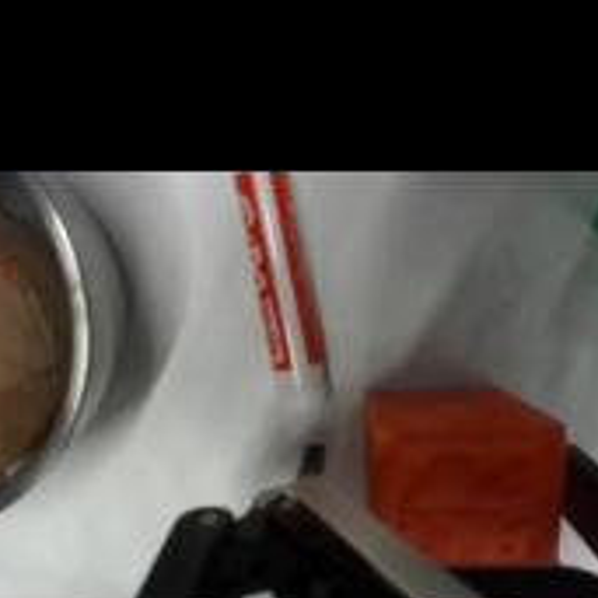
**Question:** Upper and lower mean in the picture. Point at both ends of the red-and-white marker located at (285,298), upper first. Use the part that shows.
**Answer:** (256,170) and (310,409)

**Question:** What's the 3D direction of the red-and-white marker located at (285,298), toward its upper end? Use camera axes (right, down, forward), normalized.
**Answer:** [-0.21, -0.98, 0.03]

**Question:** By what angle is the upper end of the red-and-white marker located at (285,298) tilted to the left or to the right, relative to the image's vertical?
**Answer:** Left by 13°

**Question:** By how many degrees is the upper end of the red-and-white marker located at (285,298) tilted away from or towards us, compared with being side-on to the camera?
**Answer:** Away by 2°

